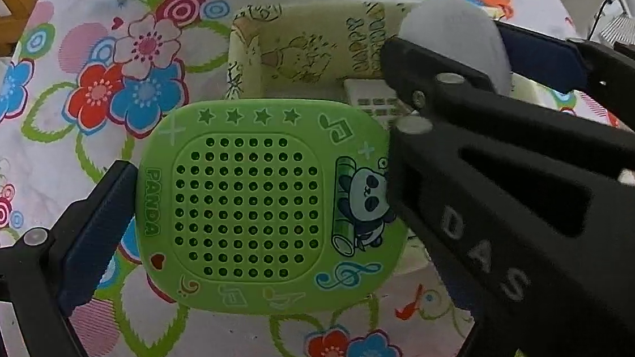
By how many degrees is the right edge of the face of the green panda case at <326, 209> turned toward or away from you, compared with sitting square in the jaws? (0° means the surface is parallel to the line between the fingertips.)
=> 1 deg toward
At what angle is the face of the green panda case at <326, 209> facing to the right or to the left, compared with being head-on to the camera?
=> 9 deg right
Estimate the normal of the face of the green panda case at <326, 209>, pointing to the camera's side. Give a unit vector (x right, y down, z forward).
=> [0.12, -0.06, -0.99]
